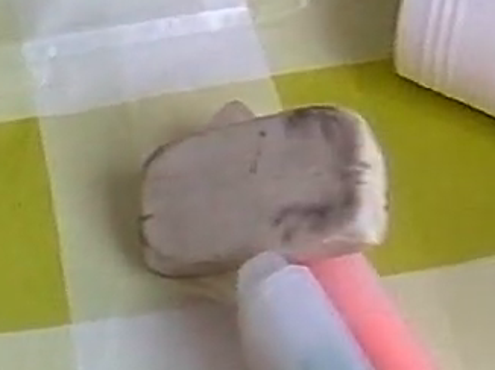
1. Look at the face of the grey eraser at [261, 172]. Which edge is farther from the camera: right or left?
left
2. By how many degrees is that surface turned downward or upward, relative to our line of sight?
up by 13°
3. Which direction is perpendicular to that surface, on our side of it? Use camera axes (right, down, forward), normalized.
(-0.47, -0.19, -0.86)
